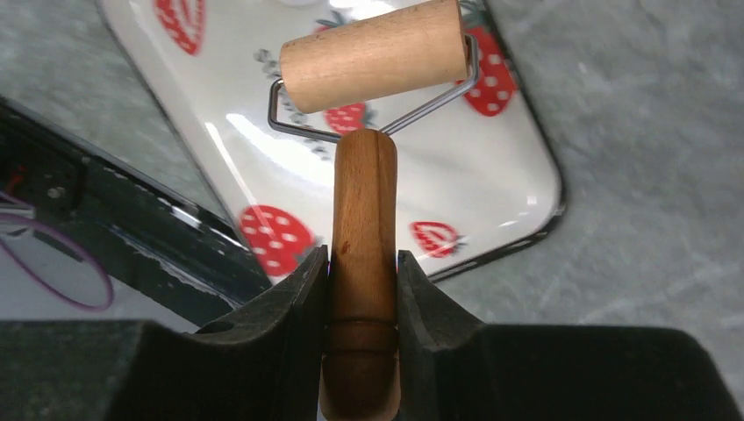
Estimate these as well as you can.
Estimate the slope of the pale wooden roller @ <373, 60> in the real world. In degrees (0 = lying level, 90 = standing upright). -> 3 deg
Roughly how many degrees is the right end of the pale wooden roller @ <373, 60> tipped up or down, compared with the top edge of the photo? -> 16 deg up
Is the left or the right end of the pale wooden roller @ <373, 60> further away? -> left
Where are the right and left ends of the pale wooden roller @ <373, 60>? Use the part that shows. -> <464, 34> and <285, 86>
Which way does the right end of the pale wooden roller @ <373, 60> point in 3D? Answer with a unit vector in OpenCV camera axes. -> x=0.93, y=-0.15, z=-0.33
